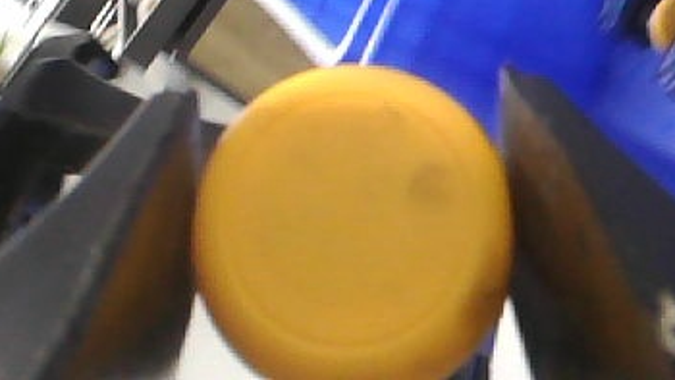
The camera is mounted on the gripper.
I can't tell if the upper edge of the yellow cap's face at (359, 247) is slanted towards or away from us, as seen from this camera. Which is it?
Away from us
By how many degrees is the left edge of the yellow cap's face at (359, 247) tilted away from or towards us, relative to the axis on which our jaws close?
Towards us by 2 degrees
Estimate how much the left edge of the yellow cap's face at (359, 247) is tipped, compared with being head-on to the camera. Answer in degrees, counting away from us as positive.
-2
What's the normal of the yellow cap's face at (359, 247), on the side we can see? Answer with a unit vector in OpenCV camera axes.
[0.02, -0.24, -0.97]
